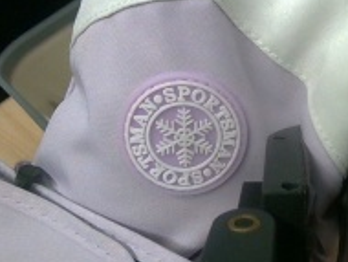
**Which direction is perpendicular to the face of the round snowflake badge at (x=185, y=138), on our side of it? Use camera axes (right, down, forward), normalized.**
x=-0.28, y=0.15, z=-0.95

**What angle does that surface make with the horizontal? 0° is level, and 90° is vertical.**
49 deg

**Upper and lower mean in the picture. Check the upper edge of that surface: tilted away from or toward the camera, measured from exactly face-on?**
Toward the camera

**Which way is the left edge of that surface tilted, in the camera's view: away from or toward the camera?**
Away from the camera

